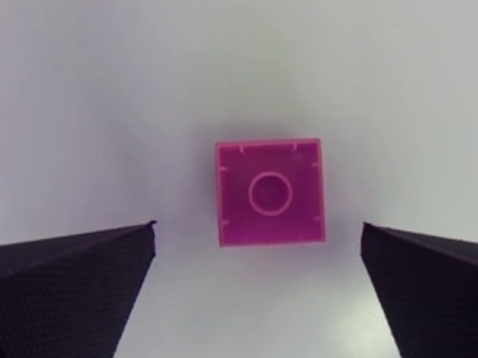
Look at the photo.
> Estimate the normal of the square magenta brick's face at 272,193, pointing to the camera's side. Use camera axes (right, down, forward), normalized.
[-0.07, 0.03, -1.00]
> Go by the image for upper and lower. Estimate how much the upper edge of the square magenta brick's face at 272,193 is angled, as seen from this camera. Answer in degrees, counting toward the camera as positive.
4
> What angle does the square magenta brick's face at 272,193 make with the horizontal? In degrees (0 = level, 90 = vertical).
2°
